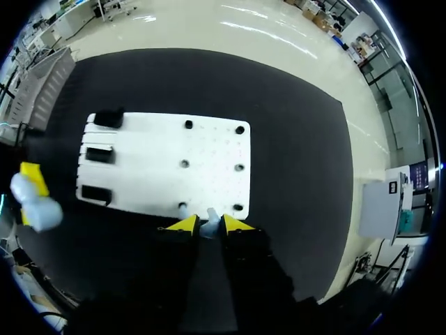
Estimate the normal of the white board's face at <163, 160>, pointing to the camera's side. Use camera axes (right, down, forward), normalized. [0.23, -0.12, -0.97]
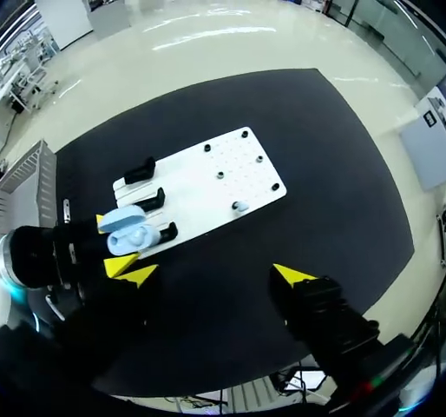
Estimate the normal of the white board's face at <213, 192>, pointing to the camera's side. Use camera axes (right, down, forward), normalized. [0.04, -0.22, -0.98]
